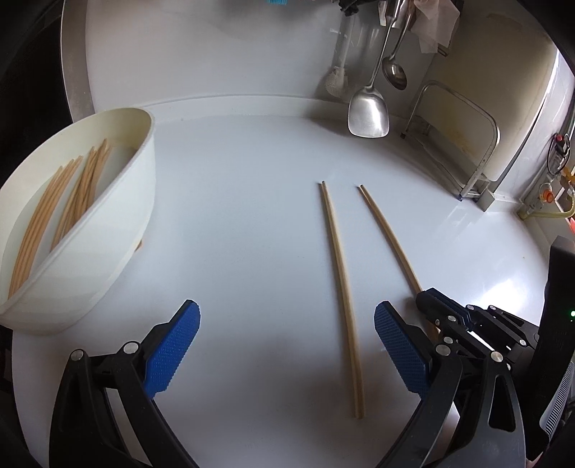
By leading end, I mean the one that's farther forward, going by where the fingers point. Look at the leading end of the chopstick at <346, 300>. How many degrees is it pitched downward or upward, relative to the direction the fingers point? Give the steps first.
Ends: upper <322, 181>; lower <360, 418>
Axis, lower to upper (right, down, forward): (-0.04, -0.78, 0.62)
Fingers: (-0.01, -0.23, 0.97)
Result: up by 38 degrees
